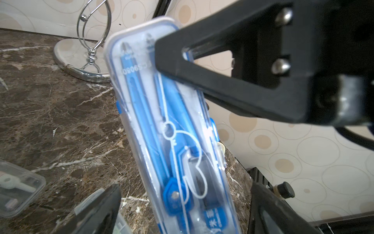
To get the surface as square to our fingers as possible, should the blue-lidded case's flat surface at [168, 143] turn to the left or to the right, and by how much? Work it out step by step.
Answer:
Normal (right, down, forward): x=0.13, y=0.01, z=-0.99
Fingers: x=-0.01, y=-0.45, z=0.89
Result: turn it left by 8°
